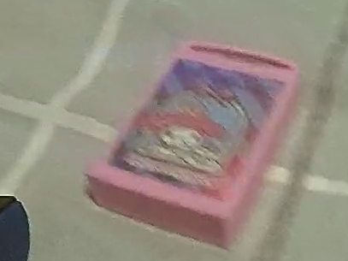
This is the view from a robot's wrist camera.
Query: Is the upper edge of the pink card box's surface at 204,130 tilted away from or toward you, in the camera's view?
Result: away
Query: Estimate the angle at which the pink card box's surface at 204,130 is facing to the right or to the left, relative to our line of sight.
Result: left by 5°
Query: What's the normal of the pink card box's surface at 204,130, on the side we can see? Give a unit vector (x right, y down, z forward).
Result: (-0.10, -0.66, -0.75)
